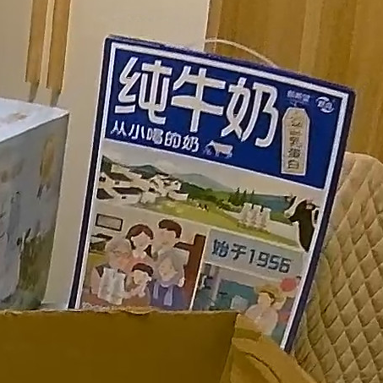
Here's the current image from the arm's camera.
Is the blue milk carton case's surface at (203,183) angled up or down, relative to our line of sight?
down
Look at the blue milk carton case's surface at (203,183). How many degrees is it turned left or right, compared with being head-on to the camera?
left by 3 deg
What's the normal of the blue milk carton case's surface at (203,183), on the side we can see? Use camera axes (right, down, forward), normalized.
[-0.07, 0.21, -0.98]
